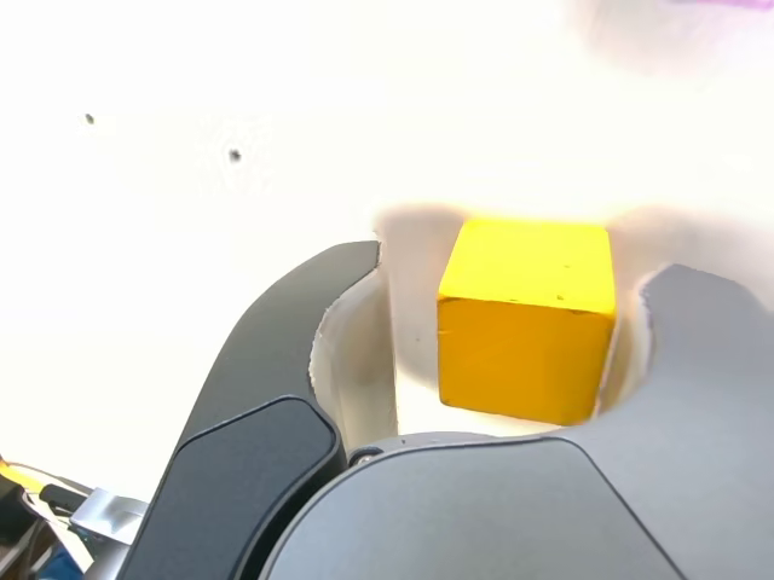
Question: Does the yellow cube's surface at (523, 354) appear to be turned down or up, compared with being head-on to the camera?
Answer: Down

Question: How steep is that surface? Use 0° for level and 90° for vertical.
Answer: 5 degrees

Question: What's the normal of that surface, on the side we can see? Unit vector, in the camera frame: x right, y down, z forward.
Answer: x=-0.29, y=0.50, z=-0.81

